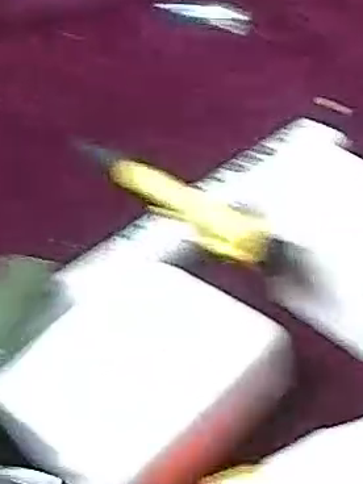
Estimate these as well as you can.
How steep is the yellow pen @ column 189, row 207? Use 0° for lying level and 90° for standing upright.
12 degrees.

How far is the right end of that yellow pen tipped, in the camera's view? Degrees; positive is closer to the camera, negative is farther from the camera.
54

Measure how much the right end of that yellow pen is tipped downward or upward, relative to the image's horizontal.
Down by 30 degrees.

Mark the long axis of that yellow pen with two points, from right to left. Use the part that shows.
column 273, row 257 and column 105, row 159

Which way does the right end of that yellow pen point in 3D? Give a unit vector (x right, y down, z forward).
[0.51, 0.34, -0.79]

